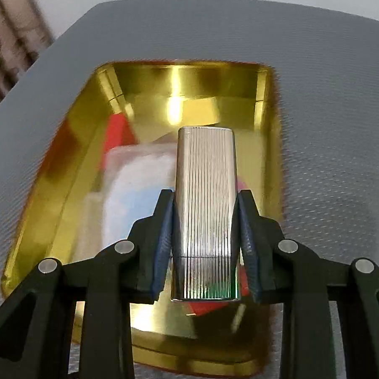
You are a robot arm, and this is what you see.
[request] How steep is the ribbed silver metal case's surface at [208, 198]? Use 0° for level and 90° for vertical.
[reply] 10°
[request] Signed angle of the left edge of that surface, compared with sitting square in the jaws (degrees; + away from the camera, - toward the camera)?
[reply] 2
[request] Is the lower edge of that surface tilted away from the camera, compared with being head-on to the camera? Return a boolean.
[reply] false
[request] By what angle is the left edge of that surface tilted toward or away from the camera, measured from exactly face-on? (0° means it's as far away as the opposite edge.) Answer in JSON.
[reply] {"direction": "away", "degrees": 1}
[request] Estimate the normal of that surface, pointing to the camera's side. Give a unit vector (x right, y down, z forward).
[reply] [-0.08, -0.29, -0.96]
